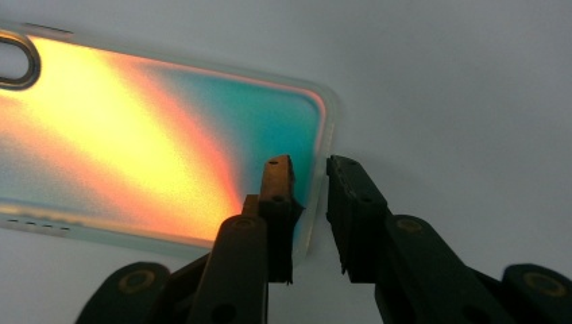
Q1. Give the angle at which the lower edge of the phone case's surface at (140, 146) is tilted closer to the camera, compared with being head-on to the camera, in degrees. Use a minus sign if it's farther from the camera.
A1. -5

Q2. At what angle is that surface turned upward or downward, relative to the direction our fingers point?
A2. up by 10°

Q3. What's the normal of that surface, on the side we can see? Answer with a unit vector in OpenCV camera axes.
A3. x=0.02, y=0.13, z=-0.99

